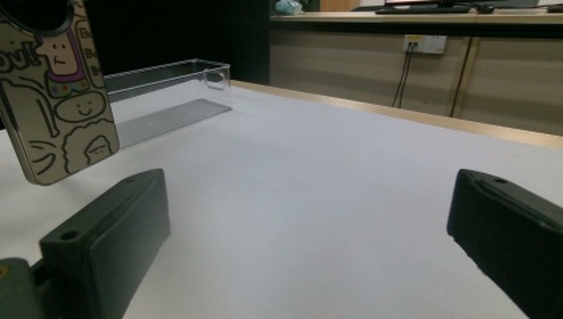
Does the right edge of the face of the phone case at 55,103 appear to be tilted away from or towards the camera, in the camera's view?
Away

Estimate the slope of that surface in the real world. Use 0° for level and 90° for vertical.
87°

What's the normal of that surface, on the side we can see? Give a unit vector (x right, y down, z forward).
[0.89, 0.14, -0.44]

